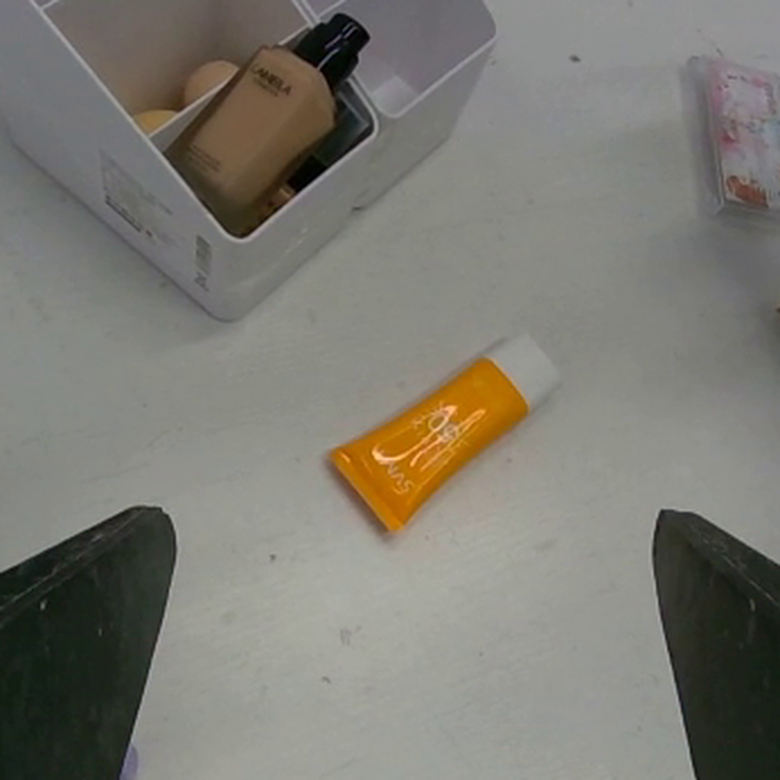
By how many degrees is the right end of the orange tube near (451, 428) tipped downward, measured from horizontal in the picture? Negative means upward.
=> -37
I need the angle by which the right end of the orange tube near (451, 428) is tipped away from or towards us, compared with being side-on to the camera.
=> Away by 24°.
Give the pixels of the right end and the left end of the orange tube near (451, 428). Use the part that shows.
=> (547, 357) and (355, 499)
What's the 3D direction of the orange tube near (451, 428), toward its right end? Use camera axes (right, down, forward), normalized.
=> [0.76, -0.53, 0.37]
